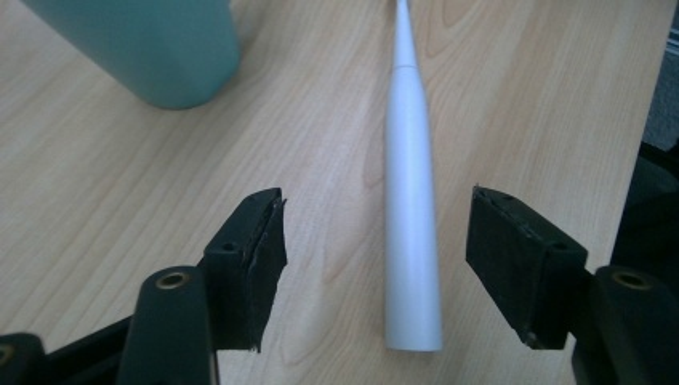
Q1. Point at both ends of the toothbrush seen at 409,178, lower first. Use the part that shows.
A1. 413,350 and 404,0

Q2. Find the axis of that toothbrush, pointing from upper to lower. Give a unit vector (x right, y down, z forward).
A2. (-0.05, 0.94, -0.34)

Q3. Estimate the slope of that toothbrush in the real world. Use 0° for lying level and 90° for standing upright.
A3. 2 deg

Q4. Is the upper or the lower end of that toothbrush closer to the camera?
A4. lower

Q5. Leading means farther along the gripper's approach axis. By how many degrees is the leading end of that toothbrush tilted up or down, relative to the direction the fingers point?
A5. 51 deg up

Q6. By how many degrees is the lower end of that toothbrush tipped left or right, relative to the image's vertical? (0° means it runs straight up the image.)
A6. 1 deg right

